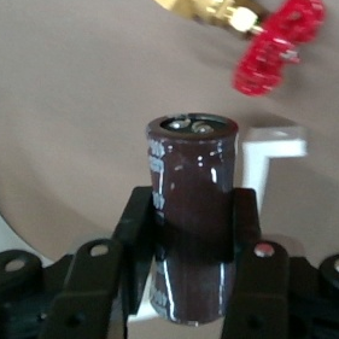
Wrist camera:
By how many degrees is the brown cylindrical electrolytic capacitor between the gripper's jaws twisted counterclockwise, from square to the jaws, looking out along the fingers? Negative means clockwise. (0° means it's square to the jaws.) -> 1
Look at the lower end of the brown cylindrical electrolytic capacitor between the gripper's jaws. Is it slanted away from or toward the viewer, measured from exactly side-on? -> away from the viewer
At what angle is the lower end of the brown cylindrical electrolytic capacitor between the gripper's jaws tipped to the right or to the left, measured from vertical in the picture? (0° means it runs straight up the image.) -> 3 deg to the right
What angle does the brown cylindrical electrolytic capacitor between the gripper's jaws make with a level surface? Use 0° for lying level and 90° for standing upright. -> 1 deg
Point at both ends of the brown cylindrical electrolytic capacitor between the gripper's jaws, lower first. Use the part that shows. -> x=198, y=323 and x=188, y=114
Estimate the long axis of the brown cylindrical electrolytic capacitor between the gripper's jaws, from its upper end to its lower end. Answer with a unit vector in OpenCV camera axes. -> x=0.07, y=0.94, z=0.34
